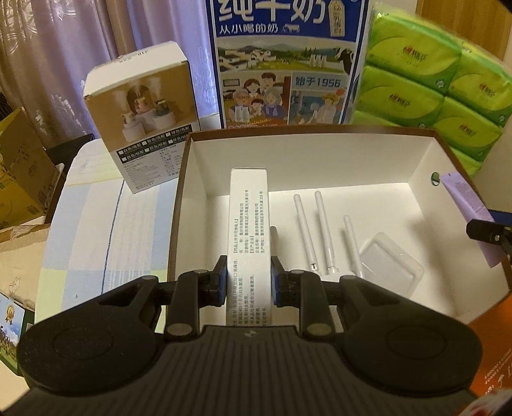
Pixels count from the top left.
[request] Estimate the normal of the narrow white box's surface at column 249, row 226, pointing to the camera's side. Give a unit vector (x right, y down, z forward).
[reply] [0.06, -0.45, -0.89]
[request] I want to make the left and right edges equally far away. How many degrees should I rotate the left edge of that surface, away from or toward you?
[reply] Turn it 2° away from me
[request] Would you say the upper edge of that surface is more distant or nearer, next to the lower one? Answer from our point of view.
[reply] More distant
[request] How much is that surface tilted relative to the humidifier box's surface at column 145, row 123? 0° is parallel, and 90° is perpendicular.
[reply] 81°
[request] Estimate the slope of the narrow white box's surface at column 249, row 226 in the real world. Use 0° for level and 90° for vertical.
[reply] 8°
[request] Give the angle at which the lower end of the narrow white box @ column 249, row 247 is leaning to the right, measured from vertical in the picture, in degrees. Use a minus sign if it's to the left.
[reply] 0
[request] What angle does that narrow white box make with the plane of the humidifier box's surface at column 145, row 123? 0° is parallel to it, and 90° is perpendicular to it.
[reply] 65°
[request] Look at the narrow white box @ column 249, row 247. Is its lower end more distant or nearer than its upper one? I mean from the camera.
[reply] Nearer
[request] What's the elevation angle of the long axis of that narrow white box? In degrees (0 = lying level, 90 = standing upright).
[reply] 8°
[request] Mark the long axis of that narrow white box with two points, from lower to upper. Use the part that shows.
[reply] column 249, row 326 and column 248, row 168
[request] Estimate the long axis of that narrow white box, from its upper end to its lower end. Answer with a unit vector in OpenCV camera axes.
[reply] [0.02, 0.90, -0.43]
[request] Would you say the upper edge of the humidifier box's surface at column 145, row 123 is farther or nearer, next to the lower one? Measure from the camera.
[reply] Nearer
